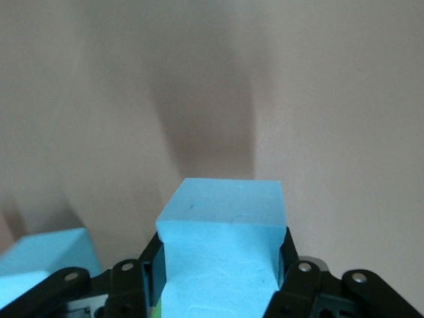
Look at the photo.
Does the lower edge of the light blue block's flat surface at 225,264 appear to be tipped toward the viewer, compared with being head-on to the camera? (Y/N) N
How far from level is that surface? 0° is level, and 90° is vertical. 5°.
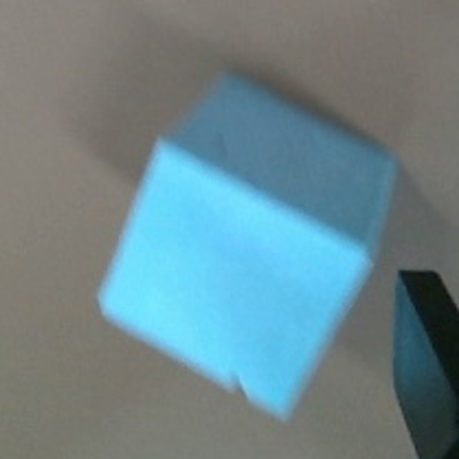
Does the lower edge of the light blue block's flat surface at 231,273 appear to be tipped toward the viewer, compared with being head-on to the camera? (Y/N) N
